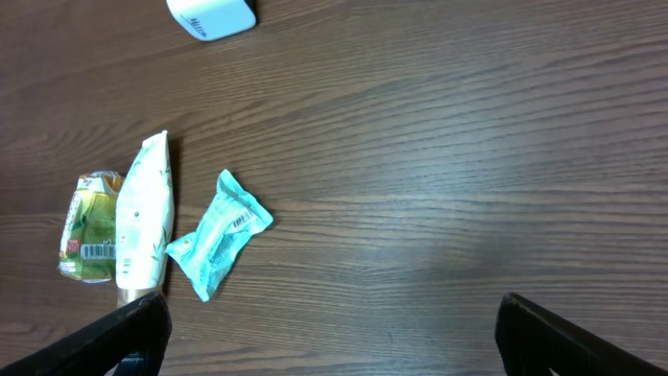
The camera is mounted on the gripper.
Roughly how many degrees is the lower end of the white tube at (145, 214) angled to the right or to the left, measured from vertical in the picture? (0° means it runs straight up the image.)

6 degrees to the left

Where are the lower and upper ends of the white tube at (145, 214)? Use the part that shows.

(136, 303) and (154, 129)

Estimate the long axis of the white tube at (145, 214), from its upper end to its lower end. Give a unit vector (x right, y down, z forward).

[-0.04, 0.99, -0.11]

